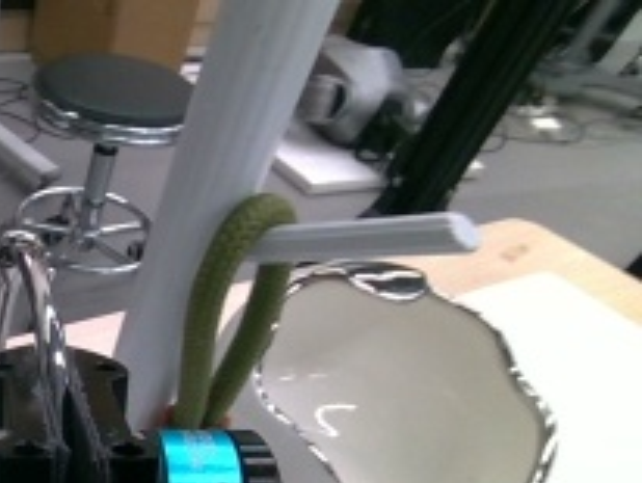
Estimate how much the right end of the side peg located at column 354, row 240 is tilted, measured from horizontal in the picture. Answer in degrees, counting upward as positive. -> 4
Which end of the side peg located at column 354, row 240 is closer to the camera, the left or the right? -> The right end
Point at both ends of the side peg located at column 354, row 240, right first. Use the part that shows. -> column 478, row 232 and column 247, row 248
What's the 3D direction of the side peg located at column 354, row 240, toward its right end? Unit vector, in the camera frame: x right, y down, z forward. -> [0.82, -0.03, -0.58]
